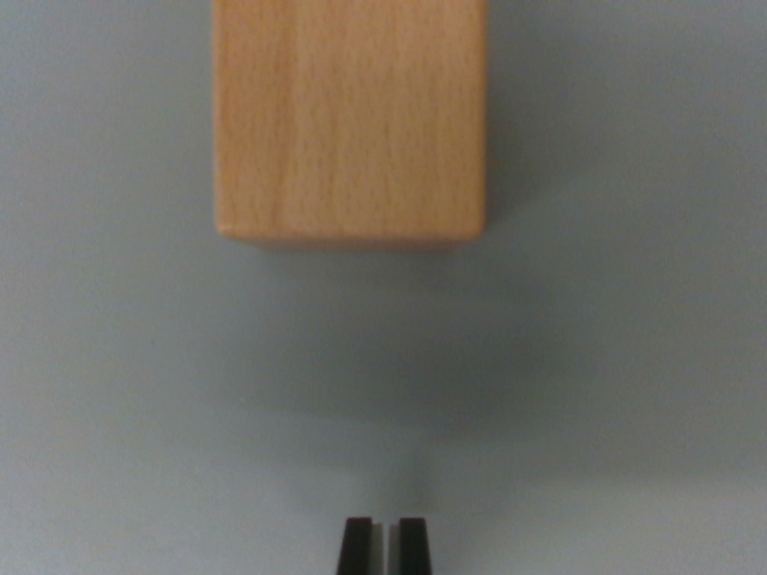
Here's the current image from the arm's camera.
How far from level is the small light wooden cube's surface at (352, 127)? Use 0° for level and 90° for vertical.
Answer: 1 degree
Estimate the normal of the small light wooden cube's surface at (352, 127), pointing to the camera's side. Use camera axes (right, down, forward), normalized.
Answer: (0.01, 0.03, -1.00)
